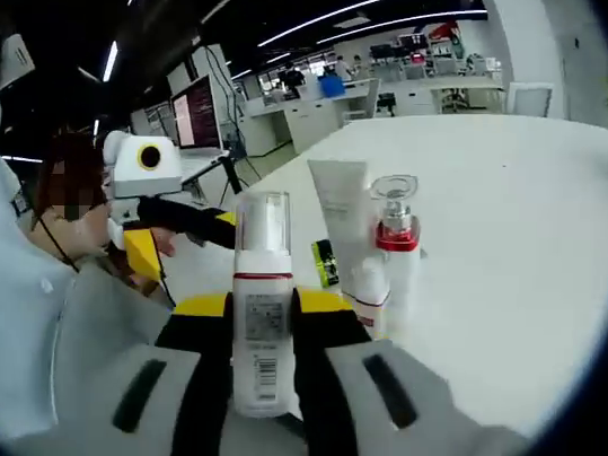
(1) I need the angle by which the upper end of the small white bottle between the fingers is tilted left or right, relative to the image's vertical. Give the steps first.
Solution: Ends: upper (x=261, y=193); lower (x=266, y=417)
Result: Left by 1 deg.
